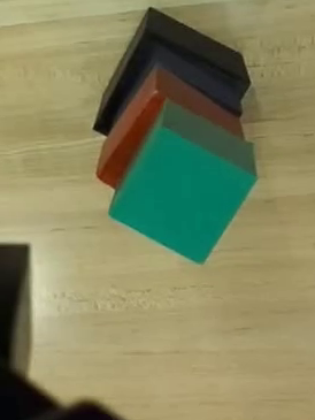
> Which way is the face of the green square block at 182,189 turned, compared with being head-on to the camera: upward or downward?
Down.
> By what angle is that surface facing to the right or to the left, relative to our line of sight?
0°.
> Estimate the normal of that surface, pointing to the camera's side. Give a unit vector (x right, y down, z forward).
[-0.03, 0.48, -0.88]
